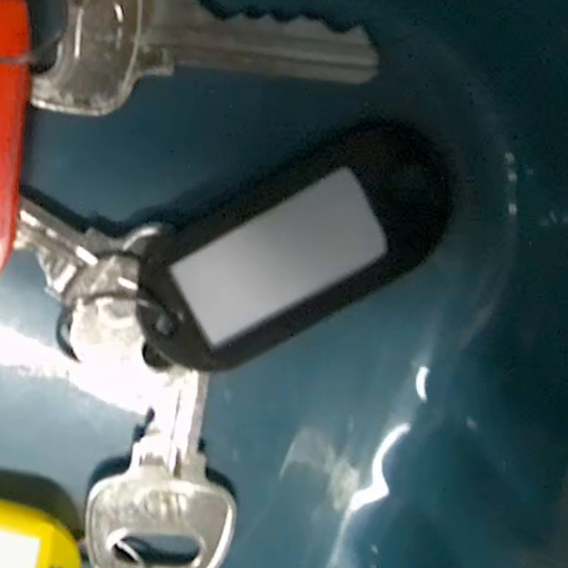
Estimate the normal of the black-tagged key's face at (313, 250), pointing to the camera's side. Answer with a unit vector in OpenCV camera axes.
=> (0.19, 0.33, -0.93)
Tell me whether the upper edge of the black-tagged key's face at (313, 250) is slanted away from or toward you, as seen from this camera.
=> Toward
